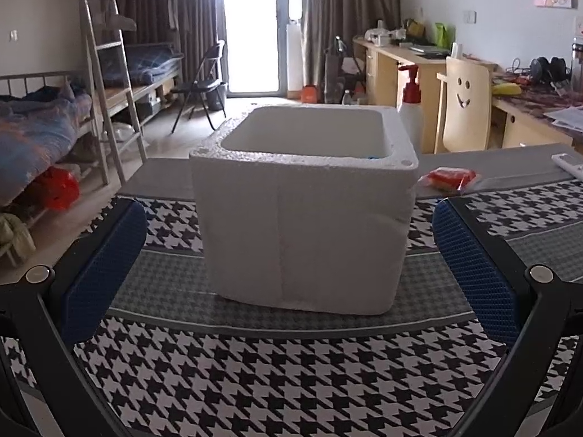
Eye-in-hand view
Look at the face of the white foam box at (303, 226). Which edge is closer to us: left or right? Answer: right
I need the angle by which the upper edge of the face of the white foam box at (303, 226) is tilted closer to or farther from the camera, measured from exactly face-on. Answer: 35° closer
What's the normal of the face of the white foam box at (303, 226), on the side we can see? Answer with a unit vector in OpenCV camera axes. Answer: x=-0.16, y=0.55, z=-0.82
